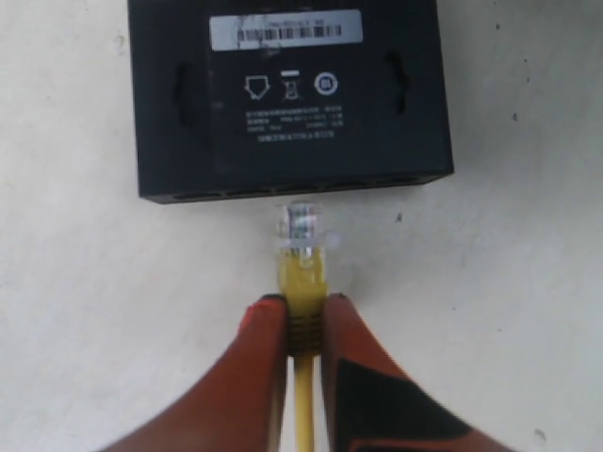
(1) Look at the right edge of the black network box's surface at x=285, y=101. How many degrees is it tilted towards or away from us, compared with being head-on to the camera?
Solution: Away by 1 degree.
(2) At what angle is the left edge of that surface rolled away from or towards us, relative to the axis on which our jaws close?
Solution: Towards by 3 degrees.
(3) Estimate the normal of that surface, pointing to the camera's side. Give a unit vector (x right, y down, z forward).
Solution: (0.05, -0.01, -1.00)
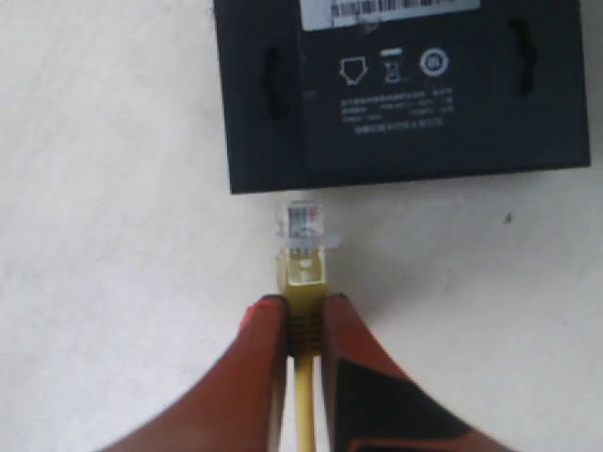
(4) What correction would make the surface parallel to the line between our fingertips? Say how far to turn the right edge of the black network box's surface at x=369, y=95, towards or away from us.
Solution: Turn it away from us by 7 degrees.
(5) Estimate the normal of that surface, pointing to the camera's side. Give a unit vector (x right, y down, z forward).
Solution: (-0.12, 0.14, -0.98)
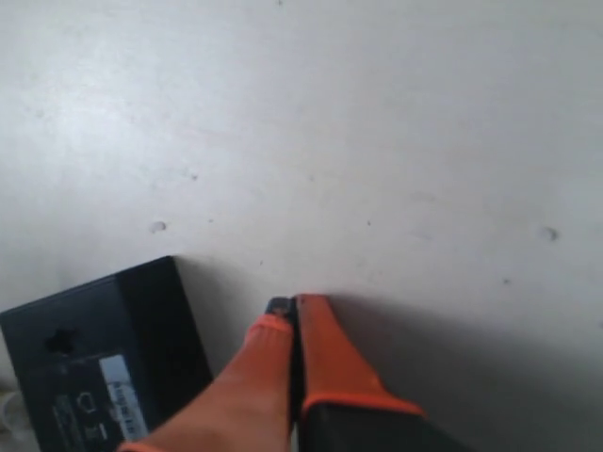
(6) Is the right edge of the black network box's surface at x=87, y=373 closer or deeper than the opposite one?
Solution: Closer.
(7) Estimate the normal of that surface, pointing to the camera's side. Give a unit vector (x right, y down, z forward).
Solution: (-0.40, 0.16, -0.90)
